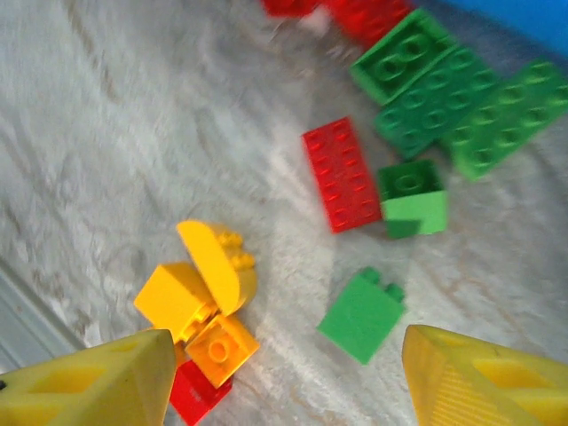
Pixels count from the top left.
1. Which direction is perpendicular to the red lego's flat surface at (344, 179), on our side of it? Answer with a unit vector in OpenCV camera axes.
(-0.27, -0.07, -0.96)
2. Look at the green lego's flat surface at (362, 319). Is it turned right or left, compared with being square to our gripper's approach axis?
left
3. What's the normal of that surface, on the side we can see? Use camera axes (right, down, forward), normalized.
(-0.27, -0.08, -0.96)
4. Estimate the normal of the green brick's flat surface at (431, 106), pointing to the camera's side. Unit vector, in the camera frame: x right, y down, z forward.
(-0.27, -0.05, -0.96)
